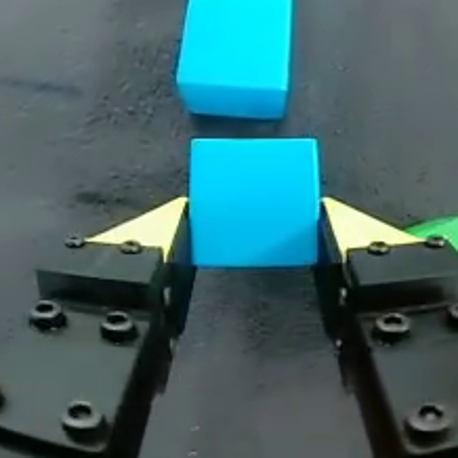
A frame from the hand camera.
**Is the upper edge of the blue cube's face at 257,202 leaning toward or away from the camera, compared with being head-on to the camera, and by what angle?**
3° away

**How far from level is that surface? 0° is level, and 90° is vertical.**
1°

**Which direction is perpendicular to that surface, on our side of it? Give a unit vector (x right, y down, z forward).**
x=-0.05, y=0.00, z=-1.00

